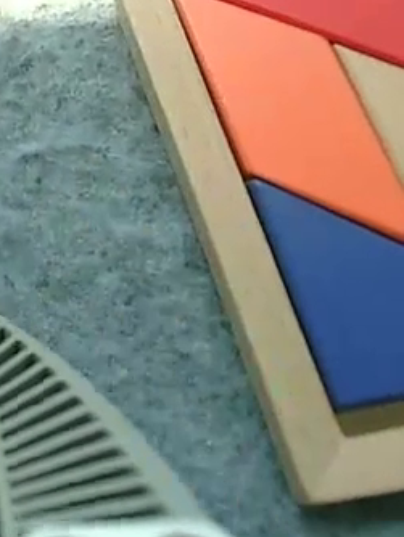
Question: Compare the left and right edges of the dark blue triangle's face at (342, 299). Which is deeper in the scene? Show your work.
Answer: Normal (right, down, forward): (0.15, -0.26, -0.95)
Result: right

